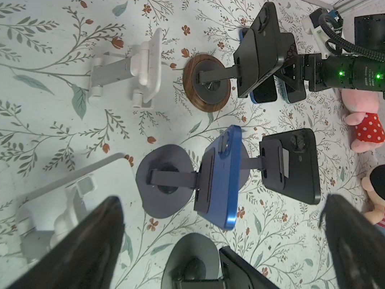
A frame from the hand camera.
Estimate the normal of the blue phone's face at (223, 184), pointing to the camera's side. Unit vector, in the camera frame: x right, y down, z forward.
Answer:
[-0.98, -0.15, -0.13]
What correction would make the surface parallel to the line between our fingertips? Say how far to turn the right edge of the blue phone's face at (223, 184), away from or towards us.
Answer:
Turn it away from us by 73°.
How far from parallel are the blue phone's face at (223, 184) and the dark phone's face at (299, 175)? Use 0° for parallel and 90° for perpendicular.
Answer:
8°.
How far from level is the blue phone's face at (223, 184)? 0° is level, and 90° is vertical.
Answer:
69°.
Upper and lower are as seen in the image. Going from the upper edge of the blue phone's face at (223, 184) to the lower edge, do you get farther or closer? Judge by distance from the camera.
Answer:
Closer.
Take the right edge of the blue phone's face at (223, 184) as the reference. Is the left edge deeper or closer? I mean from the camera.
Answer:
Deeper.
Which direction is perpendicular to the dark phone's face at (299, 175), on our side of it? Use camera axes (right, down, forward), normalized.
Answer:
[-1.00, -0.02, -0.09]
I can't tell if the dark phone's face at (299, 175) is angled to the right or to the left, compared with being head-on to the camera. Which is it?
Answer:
To the left.
